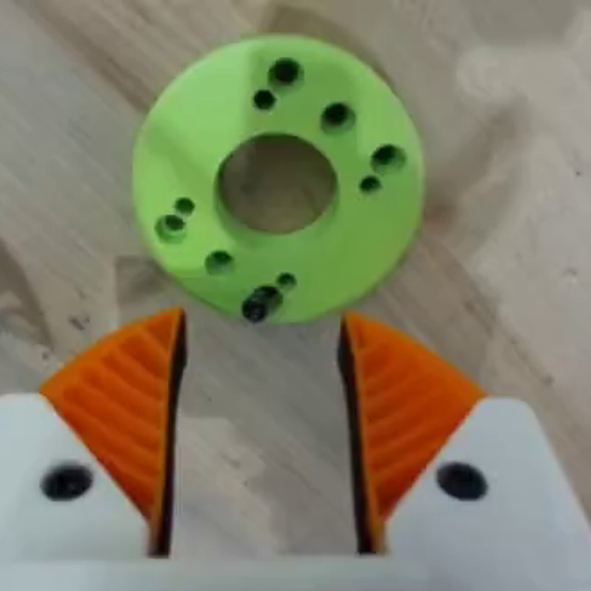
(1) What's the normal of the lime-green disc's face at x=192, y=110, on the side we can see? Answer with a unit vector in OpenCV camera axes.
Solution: x=0.00, y=0.45, z=-0.89
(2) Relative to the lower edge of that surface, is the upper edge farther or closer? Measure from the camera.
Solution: Closer
